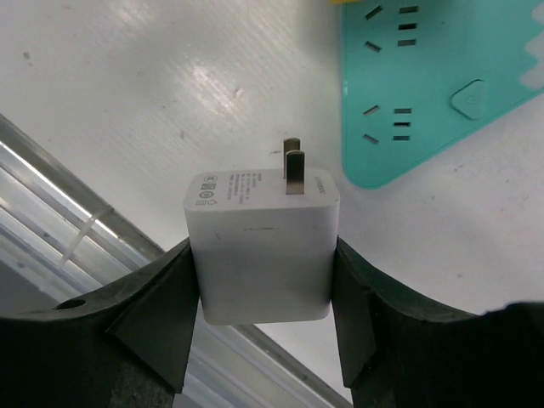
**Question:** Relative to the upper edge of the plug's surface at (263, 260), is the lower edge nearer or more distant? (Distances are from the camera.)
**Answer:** More distant.

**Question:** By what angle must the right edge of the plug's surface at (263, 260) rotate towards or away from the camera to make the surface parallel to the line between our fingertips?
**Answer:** Turn it 3° towards the camera.

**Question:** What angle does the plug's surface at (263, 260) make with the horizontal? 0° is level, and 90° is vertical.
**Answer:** 11°.

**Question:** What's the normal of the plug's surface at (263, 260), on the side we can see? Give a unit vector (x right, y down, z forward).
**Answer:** x=0.02, y=0.49, z=-0.87

